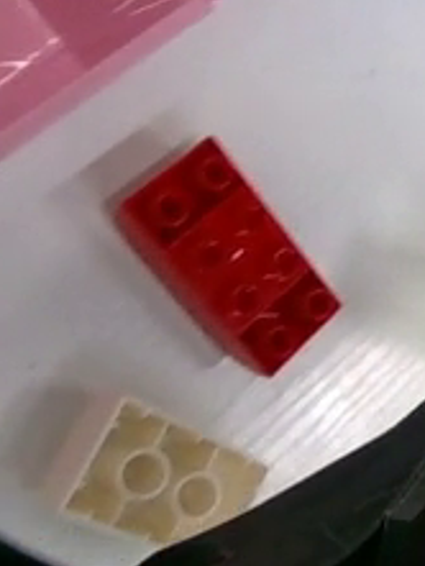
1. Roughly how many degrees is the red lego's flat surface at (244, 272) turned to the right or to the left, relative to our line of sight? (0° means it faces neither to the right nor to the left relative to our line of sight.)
to the right by 24°
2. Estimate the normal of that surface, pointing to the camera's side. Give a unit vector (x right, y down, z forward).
(0.38, 0.02, -0.92)
